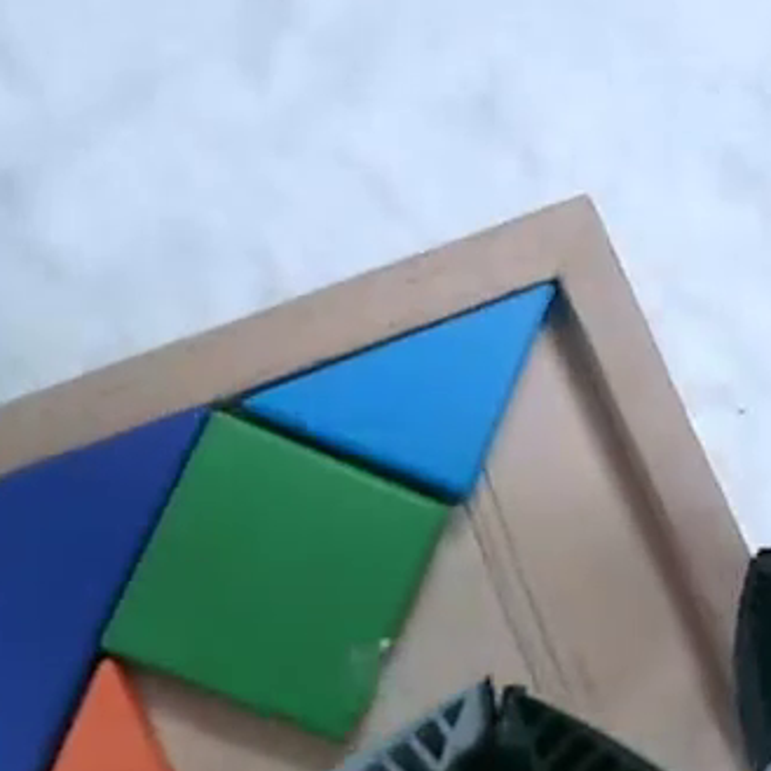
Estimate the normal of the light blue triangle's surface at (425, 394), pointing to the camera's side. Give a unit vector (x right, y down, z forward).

(0.00, -0.30, -0.95)

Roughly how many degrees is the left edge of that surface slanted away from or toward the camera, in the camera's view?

2 deg toward

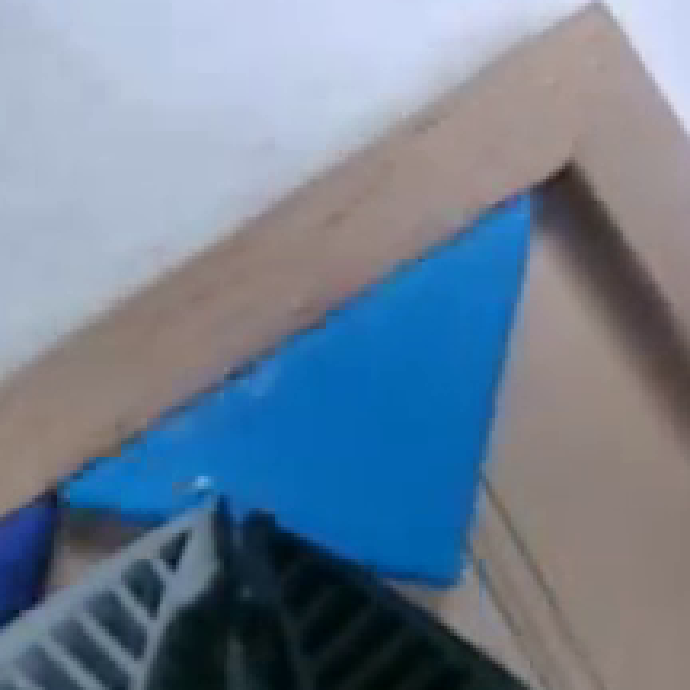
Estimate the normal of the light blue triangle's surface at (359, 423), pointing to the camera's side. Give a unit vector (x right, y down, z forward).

(0.04, 0.07, -1.00)

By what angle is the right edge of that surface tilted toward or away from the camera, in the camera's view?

3 deg away

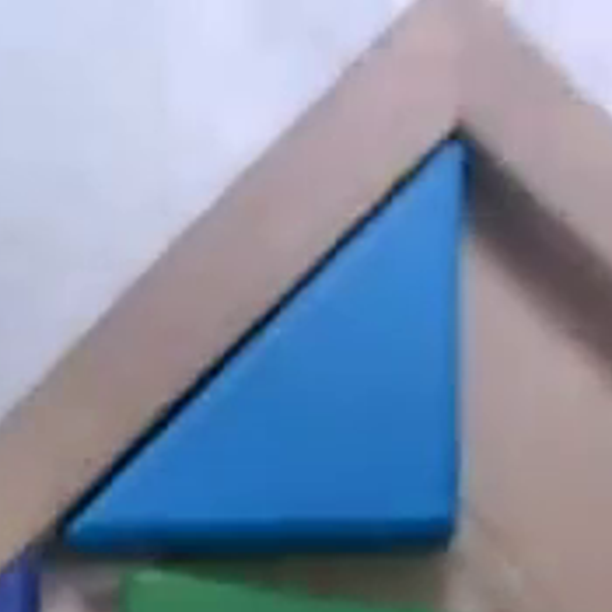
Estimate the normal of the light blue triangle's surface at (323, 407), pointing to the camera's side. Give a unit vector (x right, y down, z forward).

(0.05, -0.41, -0.91)

